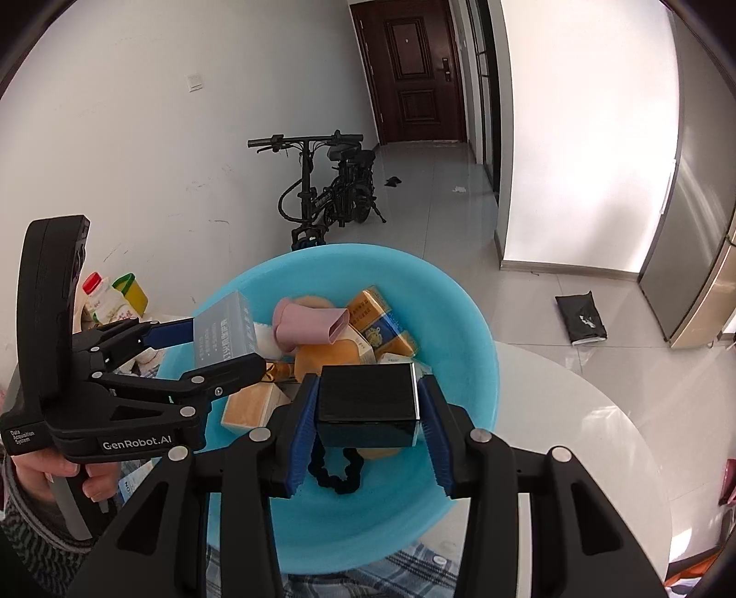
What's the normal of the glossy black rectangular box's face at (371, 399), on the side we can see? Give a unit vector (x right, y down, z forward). [-0.05, -0.77, -0.64]
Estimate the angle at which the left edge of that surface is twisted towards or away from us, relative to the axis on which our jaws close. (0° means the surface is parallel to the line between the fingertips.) 3 deg away.
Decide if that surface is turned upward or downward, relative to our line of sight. Up.
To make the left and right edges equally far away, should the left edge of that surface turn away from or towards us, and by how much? Turn it 2 deg towards us.
